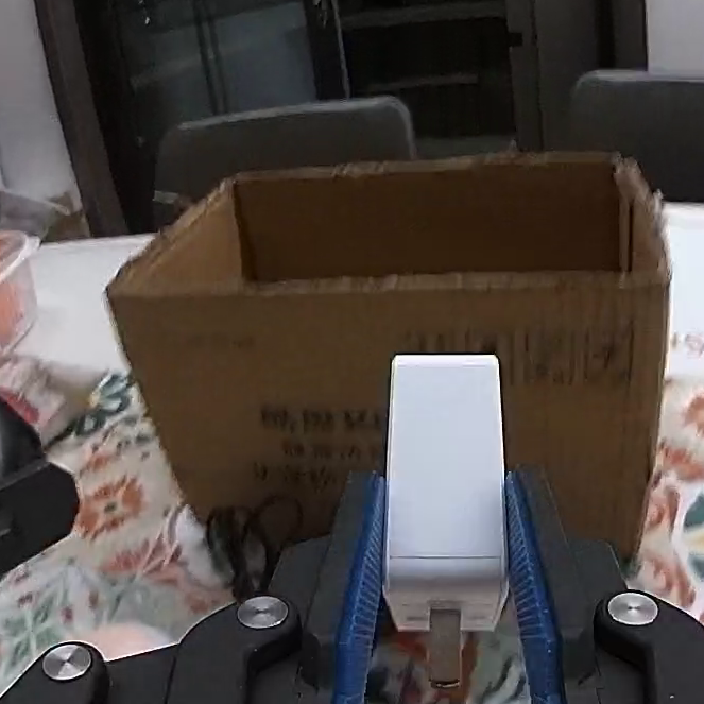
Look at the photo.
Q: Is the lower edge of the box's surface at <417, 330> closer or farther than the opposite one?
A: farther
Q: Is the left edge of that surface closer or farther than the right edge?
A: farther
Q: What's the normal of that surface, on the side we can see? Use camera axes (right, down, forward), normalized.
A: (-0.29, 0.55, -0.78)
